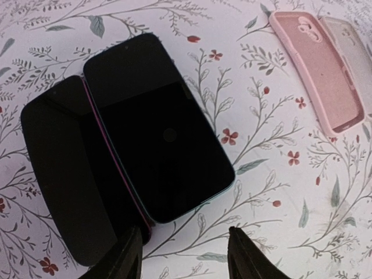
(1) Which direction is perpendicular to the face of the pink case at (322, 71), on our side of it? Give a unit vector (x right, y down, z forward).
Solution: x=0.09, y=-0.17, z=-0.98
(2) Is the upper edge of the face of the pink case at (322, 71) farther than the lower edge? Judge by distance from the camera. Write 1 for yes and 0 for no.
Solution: 1
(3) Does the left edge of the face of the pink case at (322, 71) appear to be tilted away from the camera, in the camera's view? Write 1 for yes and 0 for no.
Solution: 0
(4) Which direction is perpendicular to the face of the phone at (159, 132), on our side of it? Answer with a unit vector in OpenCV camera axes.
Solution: x=0.08, y=-0.16, z=-0.98
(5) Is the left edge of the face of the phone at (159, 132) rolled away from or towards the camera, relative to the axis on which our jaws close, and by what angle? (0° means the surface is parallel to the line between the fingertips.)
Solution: Towards by 4 degrees
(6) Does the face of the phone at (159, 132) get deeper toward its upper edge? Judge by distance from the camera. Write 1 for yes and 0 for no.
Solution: 1
